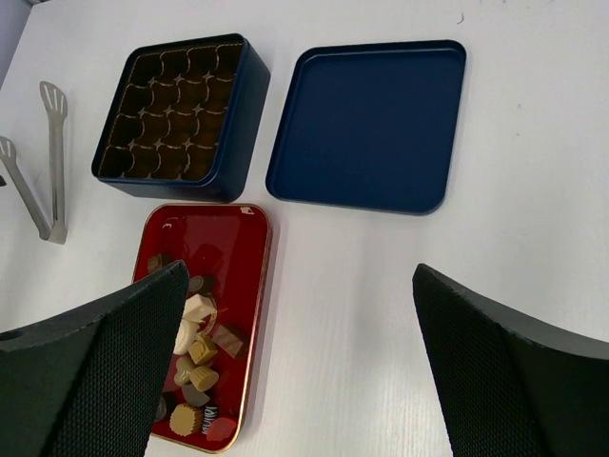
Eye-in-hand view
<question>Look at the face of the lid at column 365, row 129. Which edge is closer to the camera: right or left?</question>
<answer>the right edge</answer>
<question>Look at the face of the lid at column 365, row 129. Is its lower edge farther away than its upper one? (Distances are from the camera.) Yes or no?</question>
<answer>no</answer>
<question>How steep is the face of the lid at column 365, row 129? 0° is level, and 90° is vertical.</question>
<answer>0°</answer>
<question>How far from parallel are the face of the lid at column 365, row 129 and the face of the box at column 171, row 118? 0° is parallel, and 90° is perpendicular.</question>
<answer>2°</answer>
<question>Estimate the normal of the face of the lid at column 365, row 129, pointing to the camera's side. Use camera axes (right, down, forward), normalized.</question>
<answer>x=-0.37, y=-0.26, z=-0.89</answer>
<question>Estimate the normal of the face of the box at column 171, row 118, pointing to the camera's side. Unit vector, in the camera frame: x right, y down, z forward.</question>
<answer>x=-0.34, y=-0.28, z=-0.90</answer>
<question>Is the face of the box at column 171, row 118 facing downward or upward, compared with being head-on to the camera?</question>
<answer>upward</answer>
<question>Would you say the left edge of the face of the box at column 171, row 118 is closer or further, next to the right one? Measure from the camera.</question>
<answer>further</answer>
